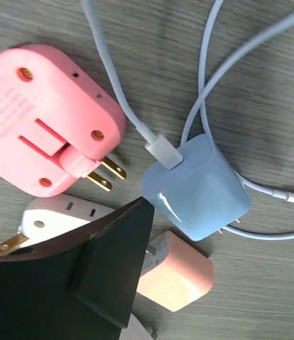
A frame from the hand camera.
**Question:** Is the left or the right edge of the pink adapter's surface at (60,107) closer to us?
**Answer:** right

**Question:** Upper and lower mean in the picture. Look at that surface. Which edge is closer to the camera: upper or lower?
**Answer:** upper

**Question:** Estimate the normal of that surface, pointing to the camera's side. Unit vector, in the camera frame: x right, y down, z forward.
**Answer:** [-0.14, 0.53, -0.84]

